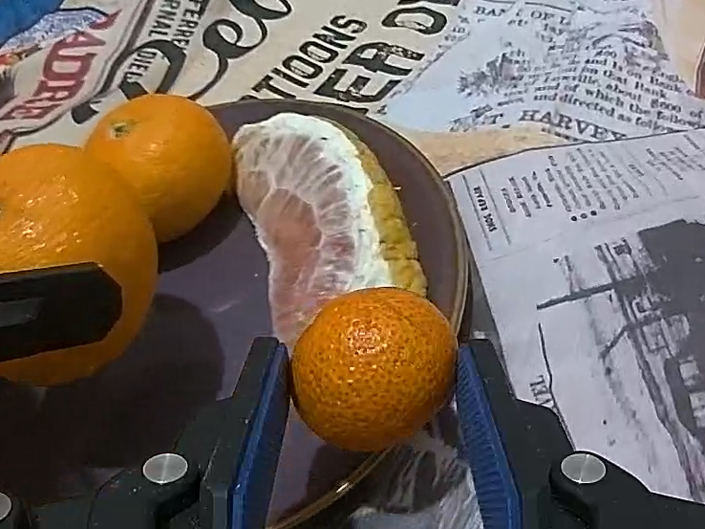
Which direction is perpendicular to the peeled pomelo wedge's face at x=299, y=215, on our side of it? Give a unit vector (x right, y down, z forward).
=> [-0.61, -0.32, -0.72]
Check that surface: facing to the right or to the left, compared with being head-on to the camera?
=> to the left
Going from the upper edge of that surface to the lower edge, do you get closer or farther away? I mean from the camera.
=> closer
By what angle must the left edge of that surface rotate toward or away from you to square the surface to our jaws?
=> turn it toward me by 37°
